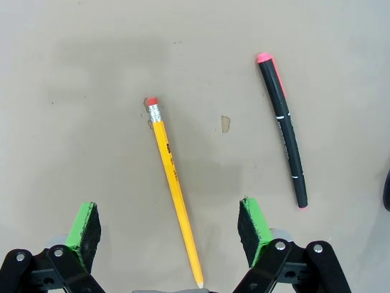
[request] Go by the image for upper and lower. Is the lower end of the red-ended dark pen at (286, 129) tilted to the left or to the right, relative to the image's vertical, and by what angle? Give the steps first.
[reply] Ends: lower (303, 208); upper (263, 52)
Result: Right by 14 deg
